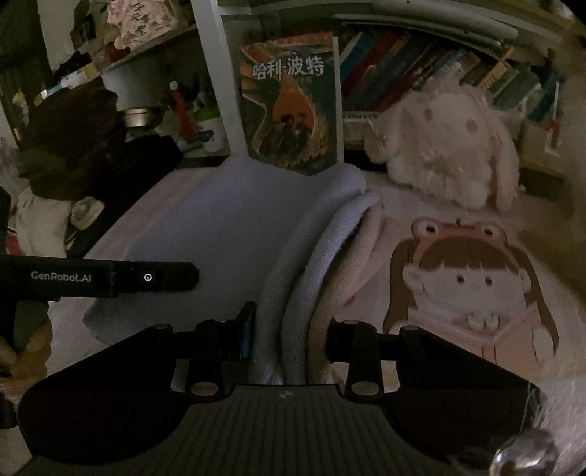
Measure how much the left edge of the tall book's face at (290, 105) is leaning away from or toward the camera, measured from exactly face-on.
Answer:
29° away from the camera.
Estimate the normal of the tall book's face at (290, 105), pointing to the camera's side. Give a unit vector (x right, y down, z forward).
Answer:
x=-0.48, y=0.46, z=-0.75
